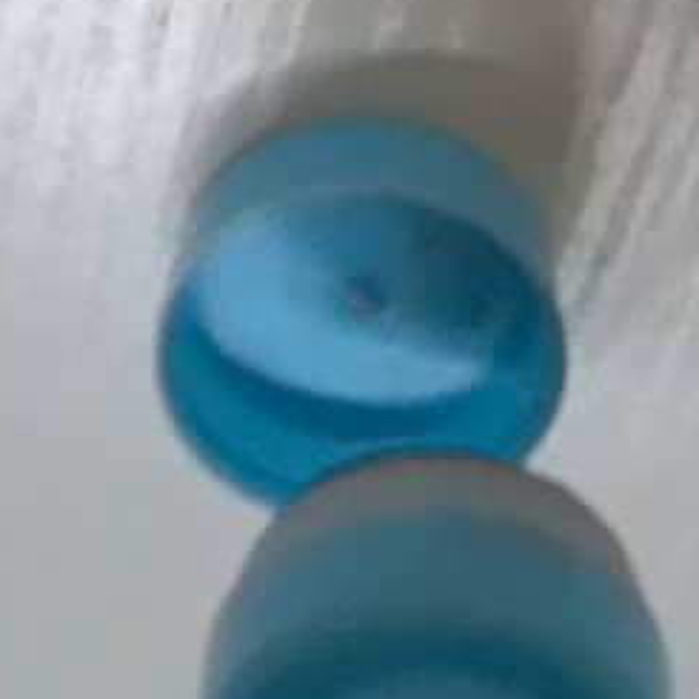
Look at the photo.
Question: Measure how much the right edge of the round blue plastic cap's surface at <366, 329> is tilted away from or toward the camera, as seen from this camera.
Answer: Away by 1 degree

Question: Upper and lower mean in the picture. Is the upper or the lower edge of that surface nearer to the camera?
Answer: Upper

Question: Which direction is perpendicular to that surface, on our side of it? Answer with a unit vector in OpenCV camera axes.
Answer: [0.00, 0.55, -0.84]

